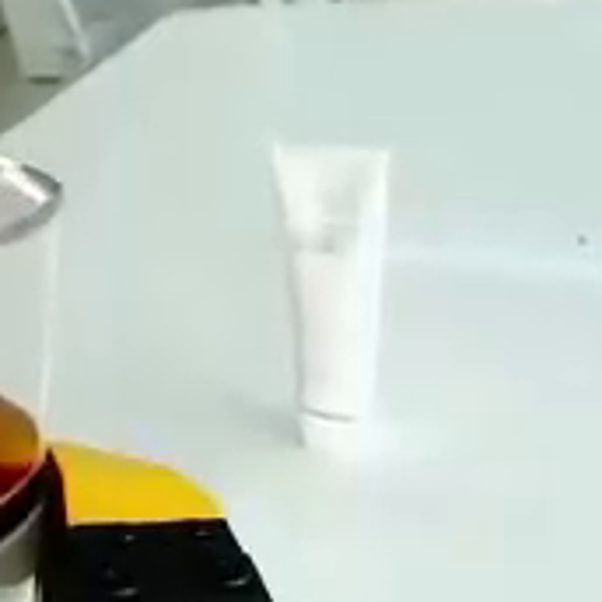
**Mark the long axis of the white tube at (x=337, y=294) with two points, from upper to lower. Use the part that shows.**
(x=331, y=142) and (x=331, y=446)

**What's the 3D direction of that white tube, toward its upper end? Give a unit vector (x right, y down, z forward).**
x=-0.05, y=-0.81, z=-0.58

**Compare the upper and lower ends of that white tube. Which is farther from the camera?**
Lower

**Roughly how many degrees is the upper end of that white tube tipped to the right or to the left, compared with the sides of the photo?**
0°

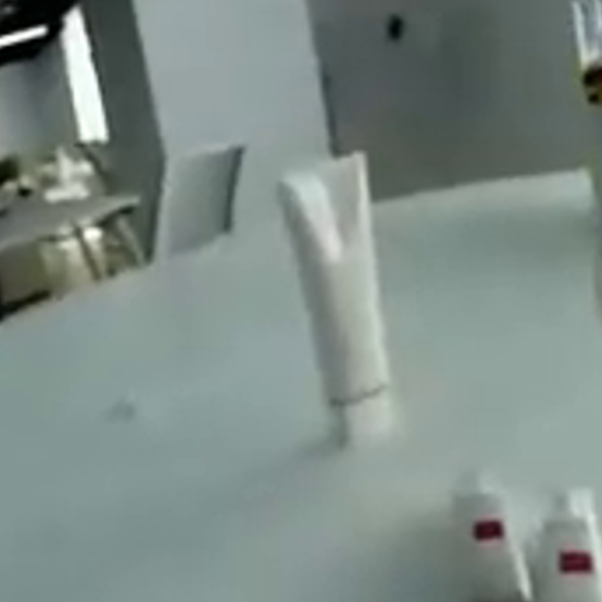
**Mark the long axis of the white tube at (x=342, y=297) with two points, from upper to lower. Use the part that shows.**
(x=317, y=159) and (x=366, y=438)

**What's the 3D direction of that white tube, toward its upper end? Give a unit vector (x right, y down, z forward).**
x=-0.19, y=-0.95, z=-0.25

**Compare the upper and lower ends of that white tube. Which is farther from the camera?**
Lower

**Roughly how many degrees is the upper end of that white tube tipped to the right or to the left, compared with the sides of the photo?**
10° left

